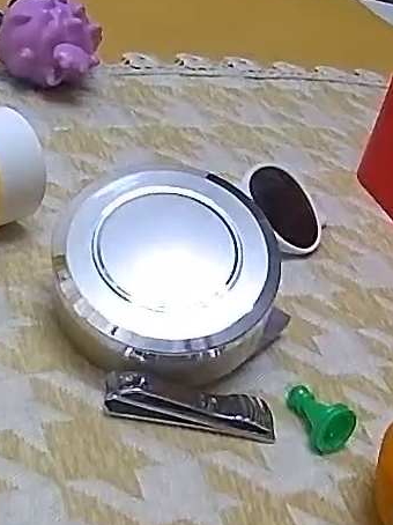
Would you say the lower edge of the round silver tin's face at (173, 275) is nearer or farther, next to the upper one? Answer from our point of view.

Nearer

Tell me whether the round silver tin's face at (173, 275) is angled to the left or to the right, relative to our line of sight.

Right

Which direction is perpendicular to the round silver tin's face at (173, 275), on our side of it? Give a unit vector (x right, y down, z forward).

(0.16, -0.52, -0.84)

